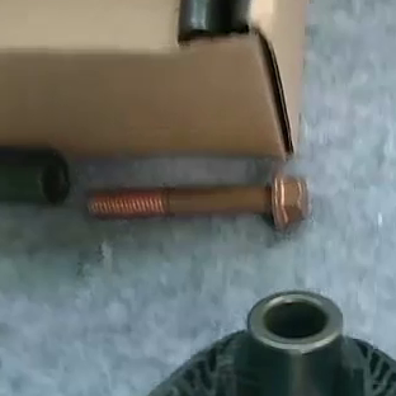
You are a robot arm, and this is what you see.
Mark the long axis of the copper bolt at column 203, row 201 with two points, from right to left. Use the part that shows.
column 307, row 199 and column 87, row 204
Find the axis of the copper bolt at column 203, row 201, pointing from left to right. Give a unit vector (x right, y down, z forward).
[0.92, -0.04, -0.39]
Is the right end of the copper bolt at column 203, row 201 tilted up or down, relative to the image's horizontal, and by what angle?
1° up
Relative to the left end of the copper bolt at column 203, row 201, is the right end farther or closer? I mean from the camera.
closer
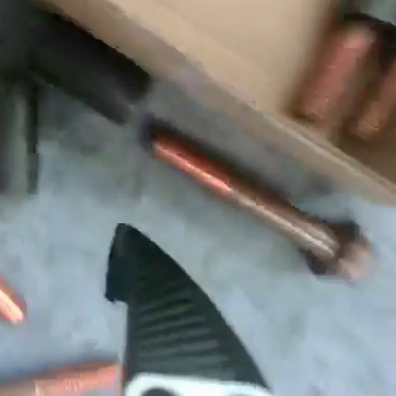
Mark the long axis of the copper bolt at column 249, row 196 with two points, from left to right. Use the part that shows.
column 150, row 135 and column 365, row 269
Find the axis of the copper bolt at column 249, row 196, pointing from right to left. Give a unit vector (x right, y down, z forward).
[-0.81, -0.53, -0.25]
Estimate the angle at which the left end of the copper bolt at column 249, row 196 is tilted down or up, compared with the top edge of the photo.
32° up
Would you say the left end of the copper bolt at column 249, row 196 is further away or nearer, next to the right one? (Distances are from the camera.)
nearer
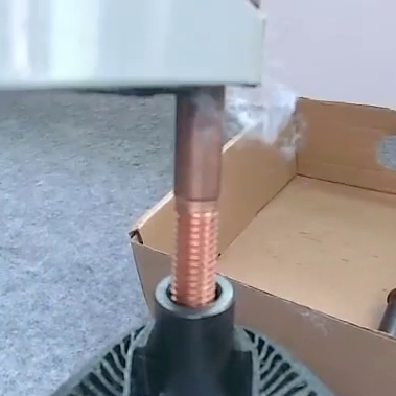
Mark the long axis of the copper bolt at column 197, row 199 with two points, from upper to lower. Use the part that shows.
column 200, row 85 and column 195, row 306
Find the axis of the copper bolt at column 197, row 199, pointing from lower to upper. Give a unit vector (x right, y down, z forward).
[0.03, -0.94, -0.34]
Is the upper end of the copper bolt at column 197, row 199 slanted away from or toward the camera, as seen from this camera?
toward
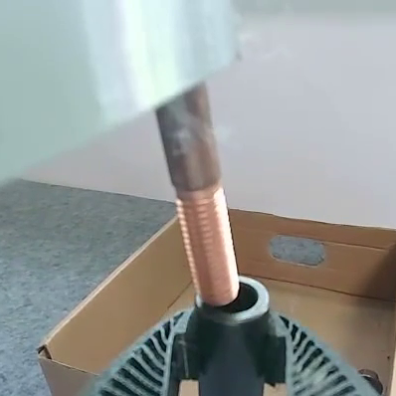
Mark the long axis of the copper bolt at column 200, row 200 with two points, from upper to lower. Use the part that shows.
column 177, row 88 and column 221, row 305
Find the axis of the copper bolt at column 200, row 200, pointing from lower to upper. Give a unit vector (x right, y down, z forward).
[-0.17, -0.90, -0.40]
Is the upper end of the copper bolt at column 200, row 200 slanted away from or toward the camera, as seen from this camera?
toward
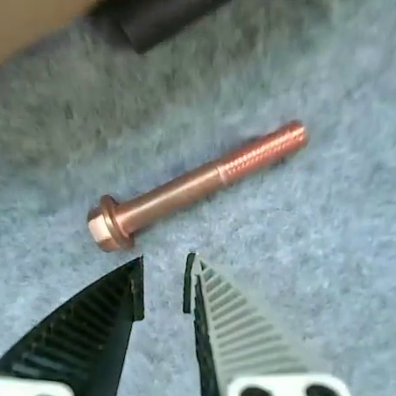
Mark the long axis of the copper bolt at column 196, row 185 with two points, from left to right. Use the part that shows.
column 92, row 236 and column 306, row 130
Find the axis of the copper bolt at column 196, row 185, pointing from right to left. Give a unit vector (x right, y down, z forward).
[-0.90, 0.44, 0.05]
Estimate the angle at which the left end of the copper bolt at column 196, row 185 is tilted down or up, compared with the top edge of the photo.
26° down
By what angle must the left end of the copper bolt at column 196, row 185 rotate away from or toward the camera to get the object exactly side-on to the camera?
turn it 2° toward the camera
